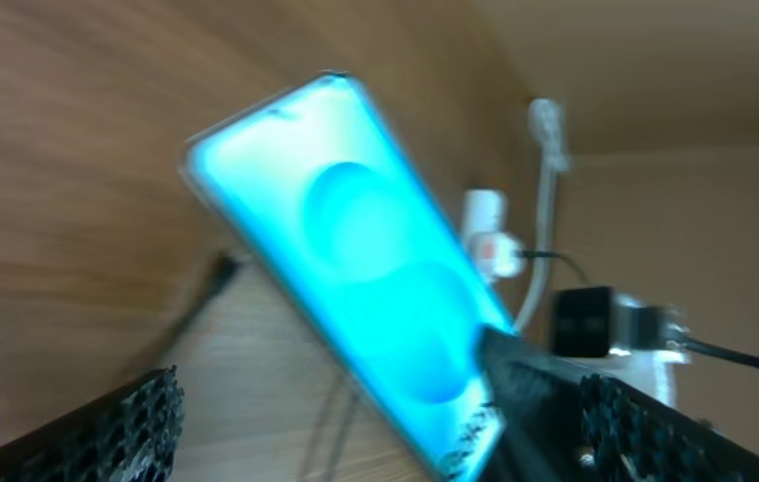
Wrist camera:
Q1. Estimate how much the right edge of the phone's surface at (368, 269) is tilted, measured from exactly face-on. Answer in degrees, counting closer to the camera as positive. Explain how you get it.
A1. Normal (right, down, forward): [0.55, -0.12, -0.82]
Result: -32

